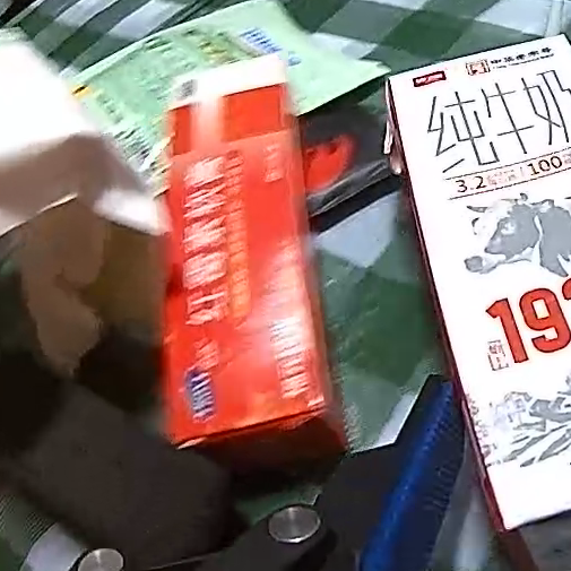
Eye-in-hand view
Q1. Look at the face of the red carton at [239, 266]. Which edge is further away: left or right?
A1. Left

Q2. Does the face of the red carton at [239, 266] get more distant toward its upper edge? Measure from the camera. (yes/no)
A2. Yes

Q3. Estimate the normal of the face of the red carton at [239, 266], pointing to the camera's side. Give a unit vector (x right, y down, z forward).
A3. [-0.20, -0.52, -0.83]

